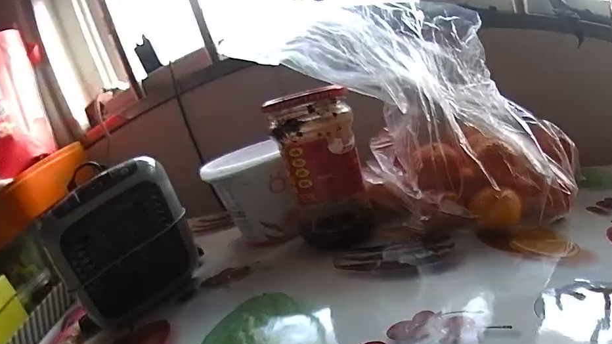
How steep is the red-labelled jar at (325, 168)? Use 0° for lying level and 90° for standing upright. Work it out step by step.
Ends: lower (344, 248); upper (305, 91)
Axis, upper to lower (right, down, forward): (0.25, 0.94, 0.22)
Up: (-0.27, -0.94, -0.22)
Result: 89°

